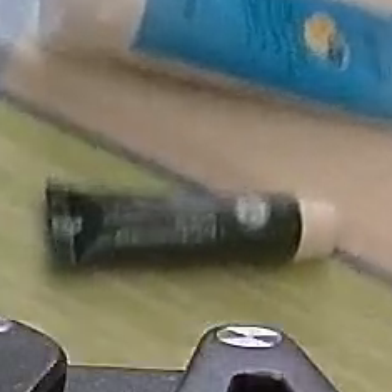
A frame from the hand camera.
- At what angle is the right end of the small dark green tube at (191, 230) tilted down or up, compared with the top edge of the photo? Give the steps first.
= Ends: right (341, 226); left (40, 231)
Result: Up by 1 degree
